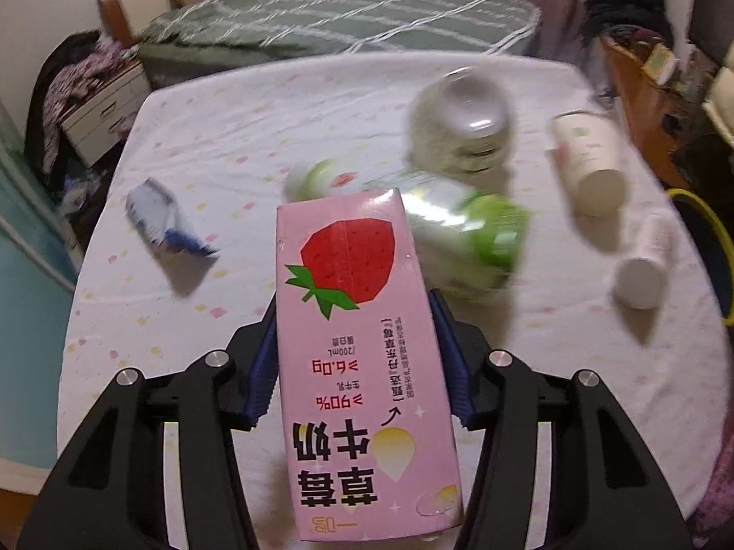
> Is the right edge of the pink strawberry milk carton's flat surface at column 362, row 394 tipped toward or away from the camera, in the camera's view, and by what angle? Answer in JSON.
{"direction": "toward", "degrees": 3}
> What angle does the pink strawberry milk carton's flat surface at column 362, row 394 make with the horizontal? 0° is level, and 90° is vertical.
3 deg
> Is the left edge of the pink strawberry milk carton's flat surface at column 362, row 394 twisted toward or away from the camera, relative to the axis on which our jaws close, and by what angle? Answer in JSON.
{"direction": "away", "degrees": 5}
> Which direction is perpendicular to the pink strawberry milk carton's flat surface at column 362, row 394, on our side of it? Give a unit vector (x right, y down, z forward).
(-0.04, -0.49, -0.87)
